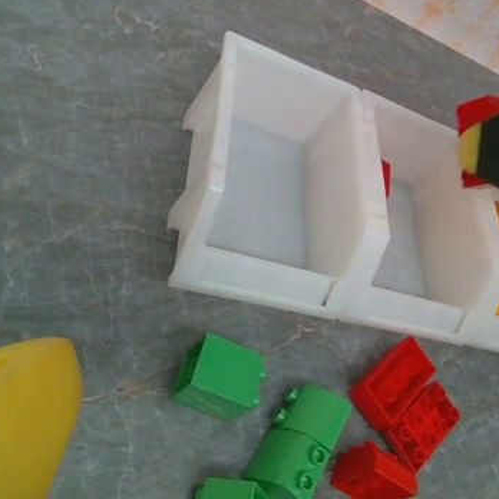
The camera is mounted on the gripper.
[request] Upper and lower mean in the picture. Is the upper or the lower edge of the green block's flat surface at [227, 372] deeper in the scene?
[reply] the upper edge
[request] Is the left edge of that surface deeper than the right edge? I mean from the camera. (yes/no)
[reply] no
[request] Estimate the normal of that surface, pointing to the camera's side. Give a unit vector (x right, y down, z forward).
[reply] [0.41, -0.42, -0.81]
